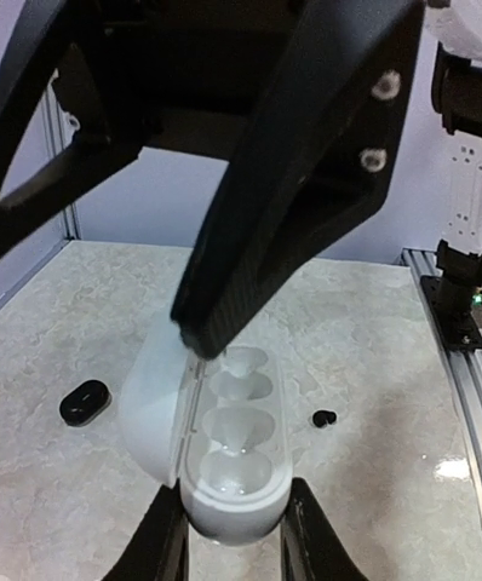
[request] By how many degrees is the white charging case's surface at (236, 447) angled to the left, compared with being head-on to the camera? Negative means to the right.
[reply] -7
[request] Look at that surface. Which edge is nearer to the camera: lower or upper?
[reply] lower
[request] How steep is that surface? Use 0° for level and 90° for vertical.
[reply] 6 deg
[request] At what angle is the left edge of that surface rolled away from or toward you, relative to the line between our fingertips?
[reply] toward by 5 deg
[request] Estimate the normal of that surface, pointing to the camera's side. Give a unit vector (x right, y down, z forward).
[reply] x=0.10, y=-0.82, z=-0.56
